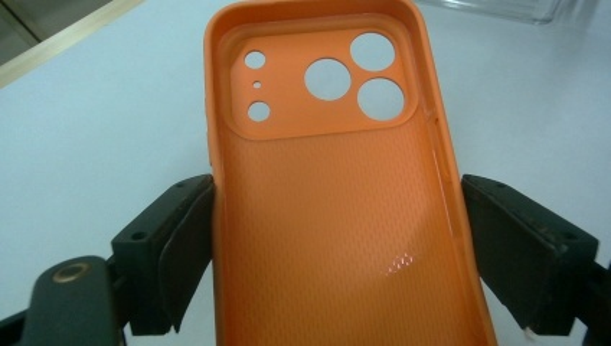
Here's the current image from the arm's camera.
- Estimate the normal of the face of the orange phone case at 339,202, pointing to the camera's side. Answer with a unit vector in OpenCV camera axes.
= (-0.01, -0.22, -0.97)
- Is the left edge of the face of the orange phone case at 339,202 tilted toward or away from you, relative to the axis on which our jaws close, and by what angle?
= 0 degrees
